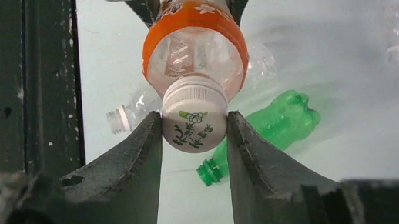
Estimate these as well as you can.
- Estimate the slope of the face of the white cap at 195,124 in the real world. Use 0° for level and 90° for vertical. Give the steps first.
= Normal (right, down, forward): x=0.05, y=0.46, z=-0.89
Up: x=0.18, y=-0.14, z=-0.97
Result: 36 degrees.
